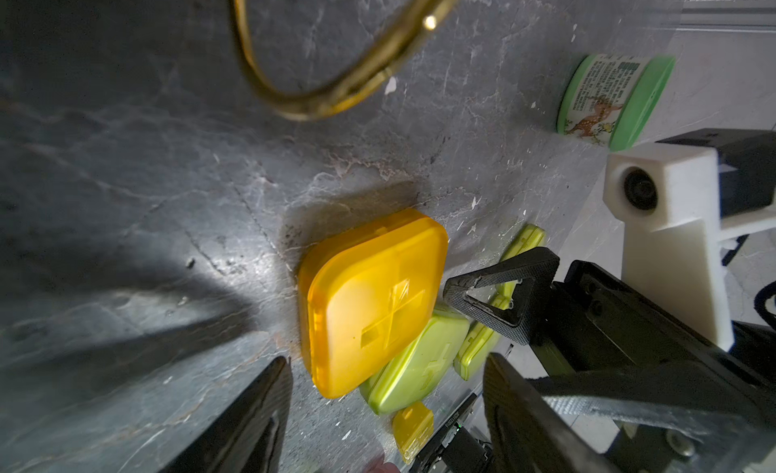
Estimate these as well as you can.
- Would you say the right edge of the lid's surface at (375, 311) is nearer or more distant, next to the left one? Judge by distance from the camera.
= more distant
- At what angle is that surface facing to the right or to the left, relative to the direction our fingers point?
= 42 degrees to the right
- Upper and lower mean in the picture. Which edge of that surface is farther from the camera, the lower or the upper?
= the lower edge
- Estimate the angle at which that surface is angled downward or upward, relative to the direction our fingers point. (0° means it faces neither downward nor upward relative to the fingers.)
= 5 degrees downward
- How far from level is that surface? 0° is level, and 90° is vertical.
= 3 degrees
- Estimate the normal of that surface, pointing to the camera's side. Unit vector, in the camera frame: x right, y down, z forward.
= x=0.67, y=0.42, z=-0.61
